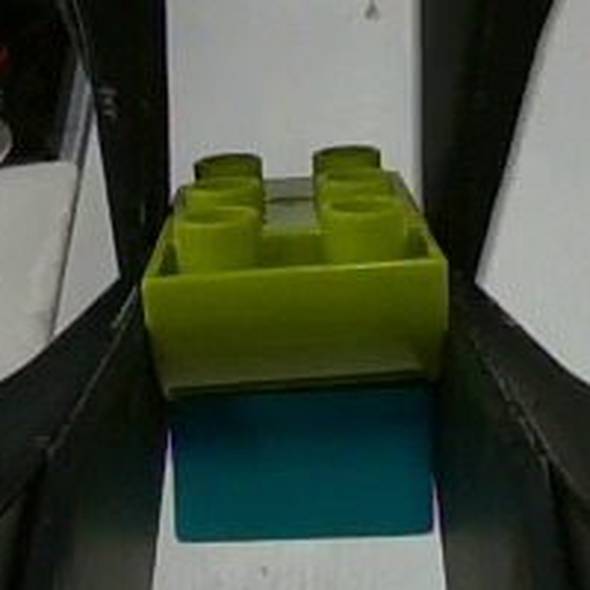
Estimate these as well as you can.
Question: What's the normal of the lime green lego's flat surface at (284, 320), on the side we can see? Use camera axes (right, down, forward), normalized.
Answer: (0.01, 0.50, -0.86)

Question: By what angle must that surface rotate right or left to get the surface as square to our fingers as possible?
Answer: Turn it 2 degrees left.

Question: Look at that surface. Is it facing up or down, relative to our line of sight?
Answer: Down.

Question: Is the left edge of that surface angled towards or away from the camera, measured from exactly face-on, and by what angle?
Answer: 0 degrees.

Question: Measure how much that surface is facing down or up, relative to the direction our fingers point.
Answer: 26 degrees up.

